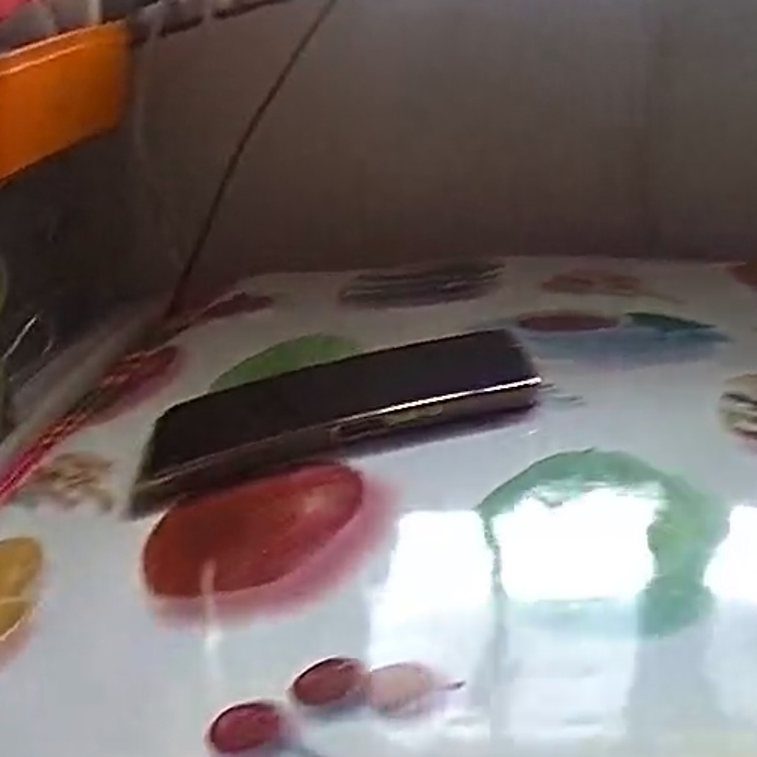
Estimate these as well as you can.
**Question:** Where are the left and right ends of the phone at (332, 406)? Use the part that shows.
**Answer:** (129, 470) and (542, 363)

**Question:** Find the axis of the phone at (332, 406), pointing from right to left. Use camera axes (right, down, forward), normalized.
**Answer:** [-0.99, 0.16, -0.06]

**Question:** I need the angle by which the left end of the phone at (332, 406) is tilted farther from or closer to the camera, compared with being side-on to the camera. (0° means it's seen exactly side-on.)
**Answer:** 0 deg

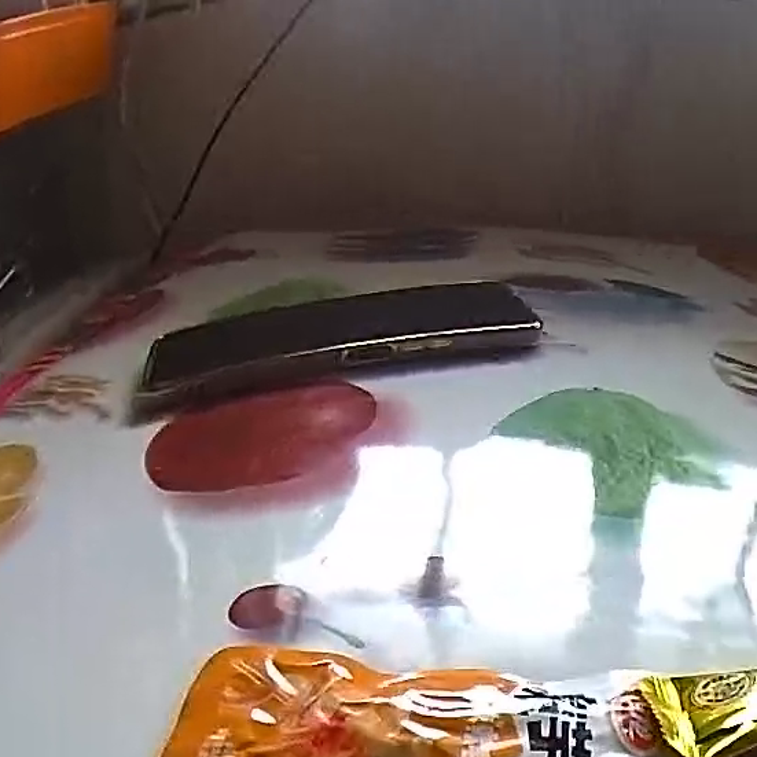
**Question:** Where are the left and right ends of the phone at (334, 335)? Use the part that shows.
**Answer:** (130, 382) and (543, 314)

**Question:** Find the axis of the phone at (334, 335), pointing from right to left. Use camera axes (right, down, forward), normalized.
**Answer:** [-0.99, 0.10, -0.11]

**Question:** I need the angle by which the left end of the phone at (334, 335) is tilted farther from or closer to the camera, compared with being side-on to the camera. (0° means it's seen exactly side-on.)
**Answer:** closer by 4 deg

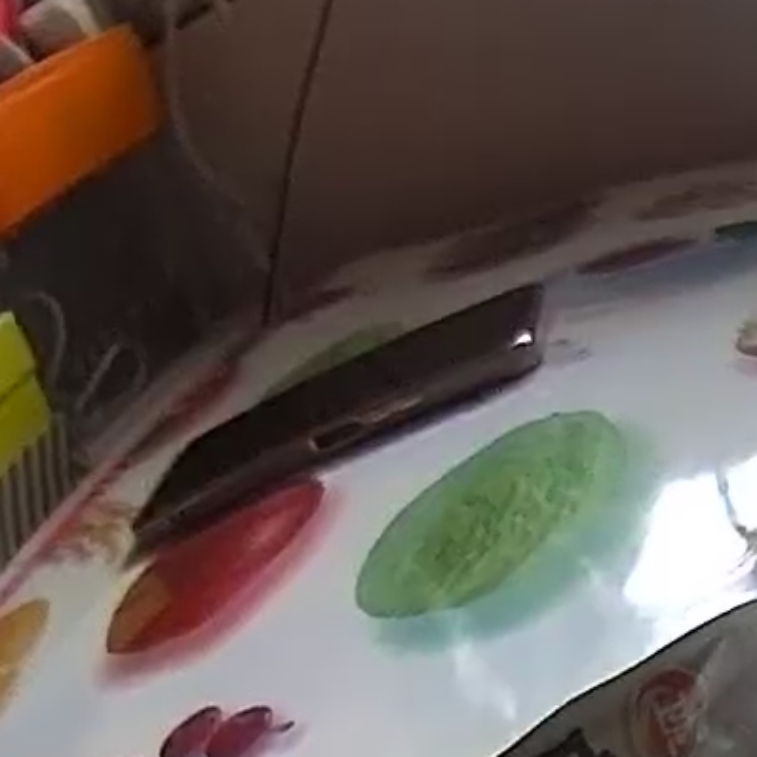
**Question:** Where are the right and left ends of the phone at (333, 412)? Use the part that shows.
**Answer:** (551, 317) and (125, 526)

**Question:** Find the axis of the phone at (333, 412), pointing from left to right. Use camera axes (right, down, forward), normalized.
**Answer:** [0.89, -0.37, -0.25]

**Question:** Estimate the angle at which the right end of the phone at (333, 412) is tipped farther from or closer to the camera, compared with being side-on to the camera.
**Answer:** closer by 18 deg

